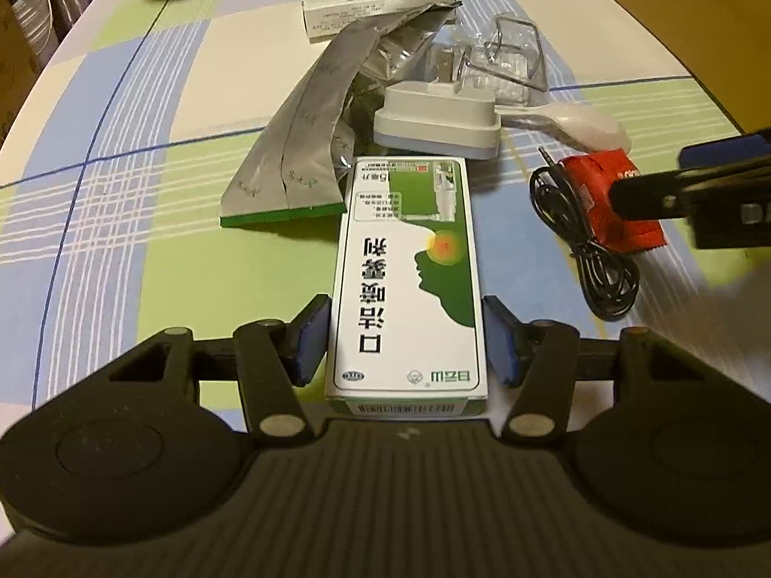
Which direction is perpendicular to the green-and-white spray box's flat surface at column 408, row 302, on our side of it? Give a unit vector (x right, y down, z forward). [-0.04, -0.46, -0.88]
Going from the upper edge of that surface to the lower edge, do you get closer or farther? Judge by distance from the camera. closer
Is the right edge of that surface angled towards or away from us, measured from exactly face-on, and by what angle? 0°
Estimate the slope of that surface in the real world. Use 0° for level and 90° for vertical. 3°
